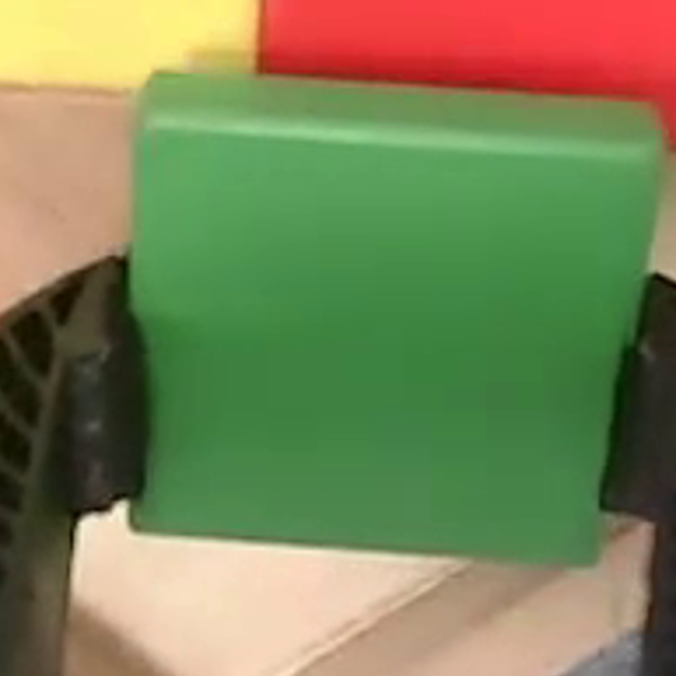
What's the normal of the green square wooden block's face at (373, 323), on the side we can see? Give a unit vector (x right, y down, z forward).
(-0.02, 0.55, -0.84)
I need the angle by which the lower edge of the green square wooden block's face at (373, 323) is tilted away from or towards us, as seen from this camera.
away from us by 33 degrees
